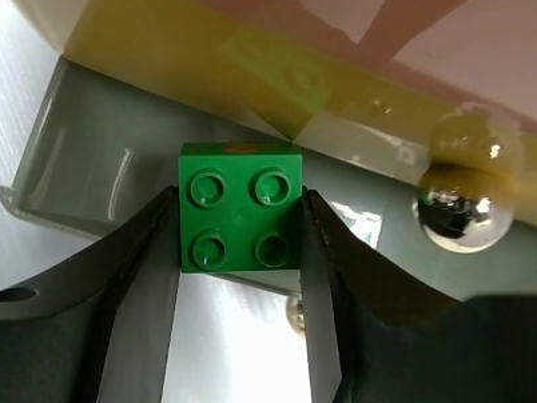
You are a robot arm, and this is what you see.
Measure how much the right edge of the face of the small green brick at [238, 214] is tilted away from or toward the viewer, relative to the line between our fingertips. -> 3° away from the viewer.
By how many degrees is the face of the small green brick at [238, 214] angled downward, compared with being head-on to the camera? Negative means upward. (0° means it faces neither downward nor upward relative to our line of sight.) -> 10
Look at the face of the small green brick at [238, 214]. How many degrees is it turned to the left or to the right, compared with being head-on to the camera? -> 1° to the right.
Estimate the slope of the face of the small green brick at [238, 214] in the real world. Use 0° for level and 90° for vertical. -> 11°.
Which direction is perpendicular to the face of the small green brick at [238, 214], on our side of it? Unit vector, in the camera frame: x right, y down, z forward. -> [0.07, 0.15, -0.99]
